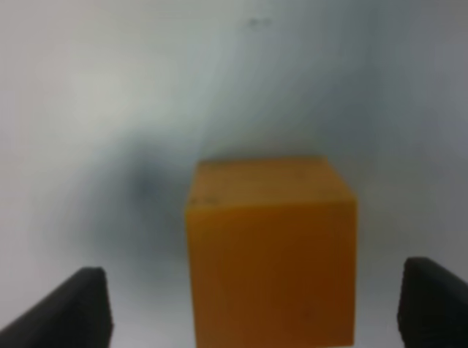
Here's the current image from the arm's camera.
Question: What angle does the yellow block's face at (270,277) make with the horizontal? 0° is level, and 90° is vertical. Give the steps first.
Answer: Normal (right, down, forward): [0.04, 0.27, -0.96]
Up: [0.01, 0.27, -0.96]
Result: 2°

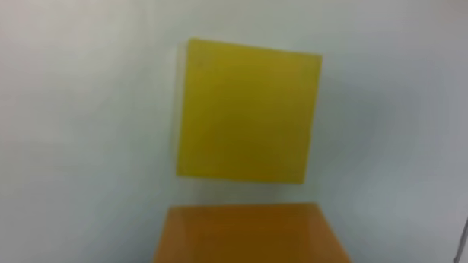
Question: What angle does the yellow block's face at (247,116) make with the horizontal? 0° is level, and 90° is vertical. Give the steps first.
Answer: Normal (right, down, forward): [0.20, 0.18, -0.96]
Up: [0.17, 0.15, -0.97]
Result: 2°

